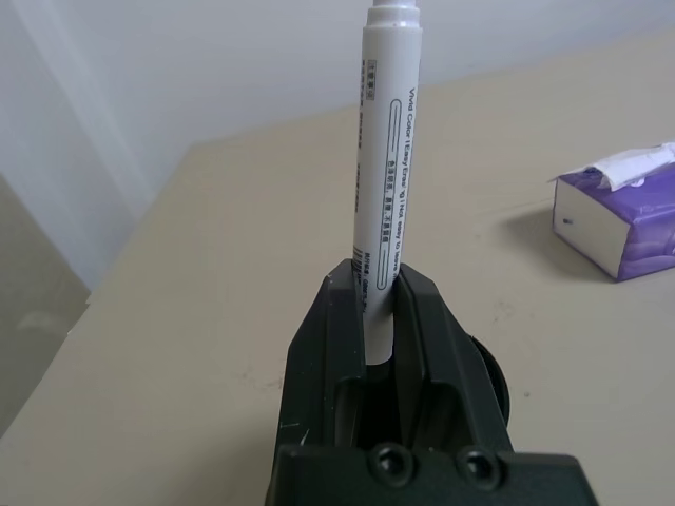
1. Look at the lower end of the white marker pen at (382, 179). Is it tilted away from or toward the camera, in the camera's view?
Away.
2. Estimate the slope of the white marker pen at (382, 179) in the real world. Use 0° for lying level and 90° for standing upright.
73 degrees.
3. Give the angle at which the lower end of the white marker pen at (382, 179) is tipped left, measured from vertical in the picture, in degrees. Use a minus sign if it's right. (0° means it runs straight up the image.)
4
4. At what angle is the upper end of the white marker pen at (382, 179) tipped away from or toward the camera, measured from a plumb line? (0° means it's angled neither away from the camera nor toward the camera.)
Away by 10 degrees.
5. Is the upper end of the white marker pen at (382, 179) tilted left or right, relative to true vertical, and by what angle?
Right by 14 degrees.
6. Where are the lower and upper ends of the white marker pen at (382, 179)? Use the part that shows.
(370, 337) and (396, 0)
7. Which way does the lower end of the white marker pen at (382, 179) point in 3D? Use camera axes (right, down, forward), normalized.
(-0.03, 0.90, 0.43)
